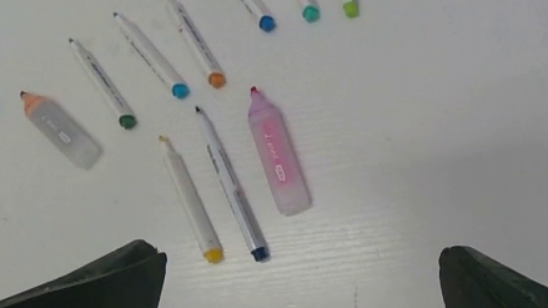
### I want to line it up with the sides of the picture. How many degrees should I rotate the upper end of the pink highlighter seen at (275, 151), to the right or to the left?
turn it 19° to the right

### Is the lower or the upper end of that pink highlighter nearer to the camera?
the lower end

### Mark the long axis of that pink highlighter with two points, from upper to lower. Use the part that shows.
(253, 87) and (297, 213)

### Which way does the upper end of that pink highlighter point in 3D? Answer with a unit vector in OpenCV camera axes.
x=-0.31, y=-0.90, z=0.30

